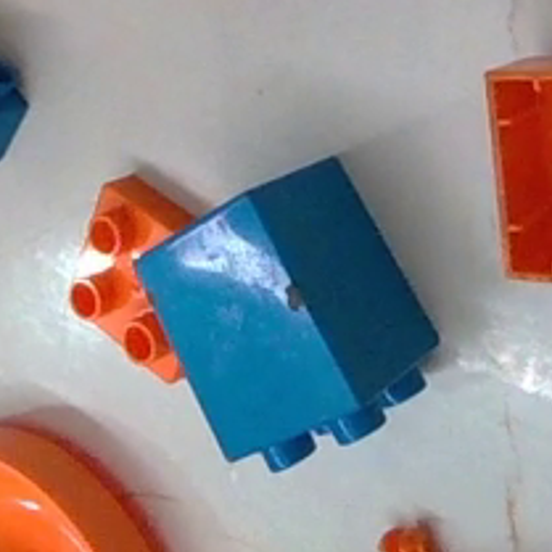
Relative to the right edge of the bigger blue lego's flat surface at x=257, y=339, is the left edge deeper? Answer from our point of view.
yes
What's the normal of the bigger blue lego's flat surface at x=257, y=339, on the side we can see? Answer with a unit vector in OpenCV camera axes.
x=-0.53, y=0.27, z=-0.80
